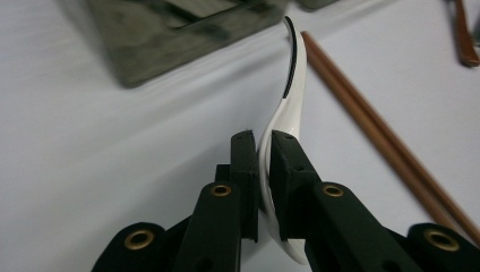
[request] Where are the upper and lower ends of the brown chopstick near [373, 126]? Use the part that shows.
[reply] [297, 36] and [475, 245]
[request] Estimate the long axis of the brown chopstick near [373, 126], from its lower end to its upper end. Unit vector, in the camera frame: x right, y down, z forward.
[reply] x=-0.48, y=-0.81, z=0.34
